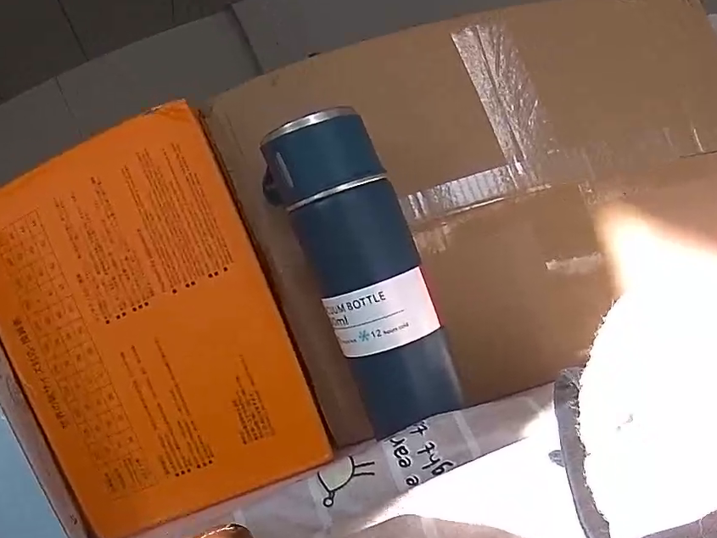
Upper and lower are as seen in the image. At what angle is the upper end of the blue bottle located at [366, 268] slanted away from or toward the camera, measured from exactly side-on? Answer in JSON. {"direction": "toward", "degrees": 5}
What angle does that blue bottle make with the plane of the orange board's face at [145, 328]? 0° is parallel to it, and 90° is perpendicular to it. 2°
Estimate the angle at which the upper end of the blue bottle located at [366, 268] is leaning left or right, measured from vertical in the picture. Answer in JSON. {"direction": "left", "degrees": 20}
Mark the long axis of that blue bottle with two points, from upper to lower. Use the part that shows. [307, 115] and [419, 425]
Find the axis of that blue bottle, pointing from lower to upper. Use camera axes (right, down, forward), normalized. x=-0.33, y=-0.94, z=-0.07
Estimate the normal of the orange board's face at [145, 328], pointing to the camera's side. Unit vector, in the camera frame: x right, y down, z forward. x=0.08, y=0.01, z=-1.00
